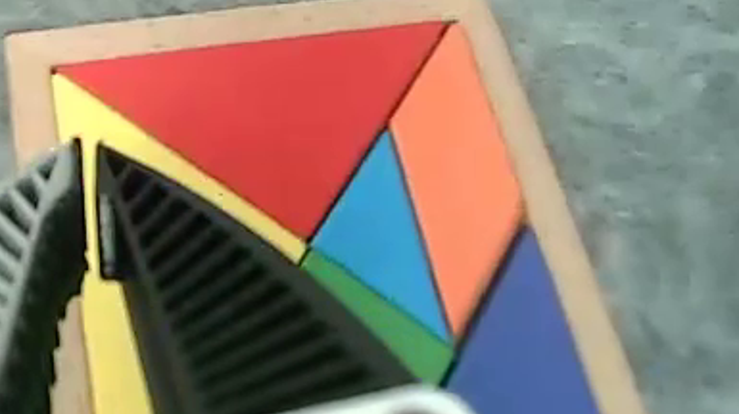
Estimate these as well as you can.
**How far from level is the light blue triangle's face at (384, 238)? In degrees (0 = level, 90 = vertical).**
1 degree

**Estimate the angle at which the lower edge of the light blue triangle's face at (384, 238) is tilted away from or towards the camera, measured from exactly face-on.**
towards the camera by 17 degrees

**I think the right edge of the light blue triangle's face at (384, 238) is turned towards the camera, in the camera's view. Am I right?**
no

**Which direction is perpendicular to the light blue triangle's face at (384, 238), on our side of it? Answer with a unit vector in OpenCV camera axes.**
x=0.28, y=-0.31, z=-0.91

